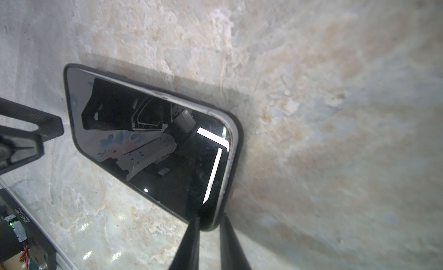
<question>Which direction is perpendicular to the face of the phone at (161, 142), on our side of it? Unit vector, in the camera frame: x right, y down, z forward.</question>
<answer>(-0.34, 0.23, -0.91)</answer>
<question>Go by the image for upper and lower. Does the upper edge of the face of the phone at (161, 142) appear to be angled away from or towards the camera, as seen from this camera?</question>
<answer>towards the camera</answer>
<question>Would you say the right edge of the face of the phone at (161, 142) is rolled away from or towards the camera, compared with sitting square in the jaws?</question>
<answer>towards the camera</answer>
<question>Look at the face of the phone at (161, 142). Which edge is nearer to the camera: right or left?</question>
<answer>the right edge</answer>
